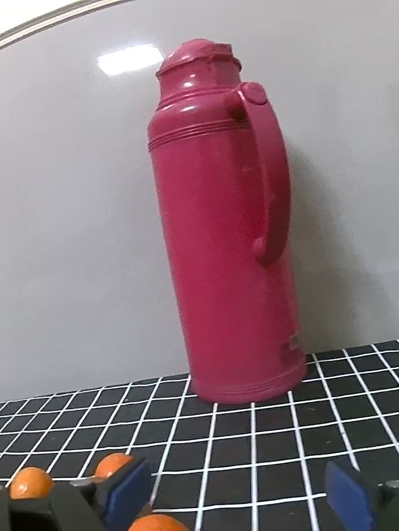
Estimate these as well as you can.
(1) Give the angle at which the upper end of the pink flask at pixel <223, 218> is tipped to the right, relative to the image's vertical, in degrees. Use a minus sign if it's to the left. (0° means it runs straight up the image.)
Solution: -6
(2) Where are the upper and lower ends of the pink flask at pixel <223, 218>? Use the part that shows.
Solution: <203, 38> and <244, 403>
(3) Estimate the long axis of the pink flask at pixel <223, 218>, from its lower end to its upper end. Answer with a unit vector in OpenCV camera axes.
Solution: x=-0.13, y=-0.98, z=-0.13
